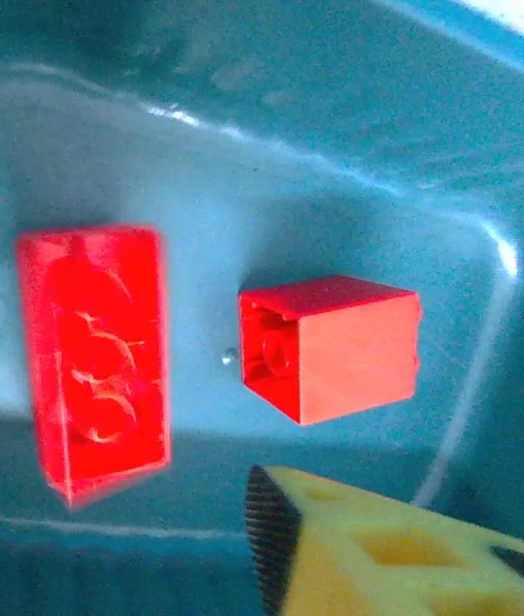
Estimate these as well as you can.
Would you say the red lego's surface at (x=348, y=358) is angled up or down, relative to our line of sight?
Down.
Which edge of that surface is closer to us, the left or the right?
The left edge.
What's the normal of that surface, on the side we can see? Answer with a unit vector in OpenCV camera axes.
(0.51, 0.20, -0.83)
